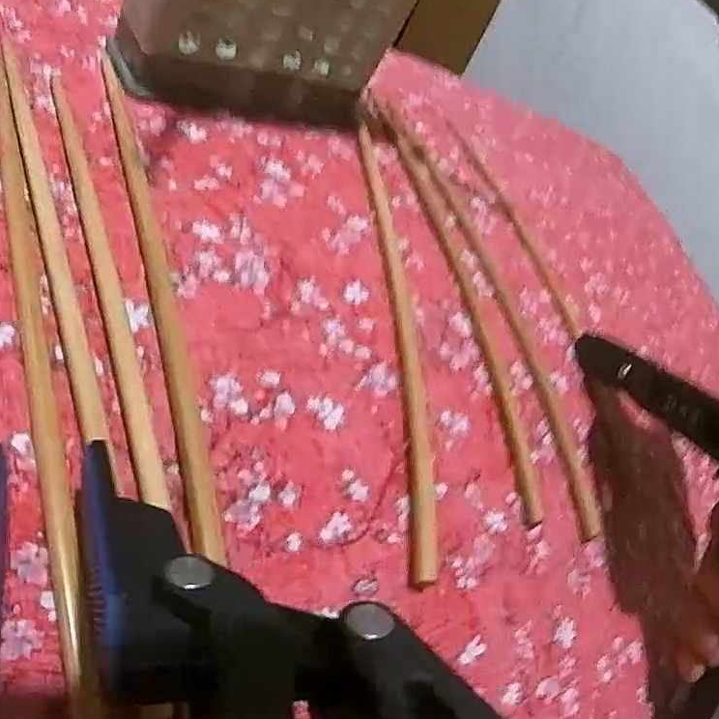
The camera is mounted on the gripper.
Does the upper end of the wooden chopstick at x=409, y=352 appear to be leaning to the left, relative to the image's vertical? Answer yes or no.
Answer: yes
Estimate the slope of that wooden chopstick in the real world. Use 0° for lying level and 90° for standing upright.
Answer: 0°
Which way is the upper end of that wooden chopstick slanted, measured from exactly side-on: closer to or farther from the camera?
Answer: farther
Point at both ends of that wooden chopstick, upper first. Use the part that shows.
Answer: x=358, y=122 and x=423, y=587
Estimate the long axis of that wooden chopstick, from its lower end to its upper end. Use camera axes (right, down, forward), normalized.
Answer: (-0.07, -0.79, 0.60)
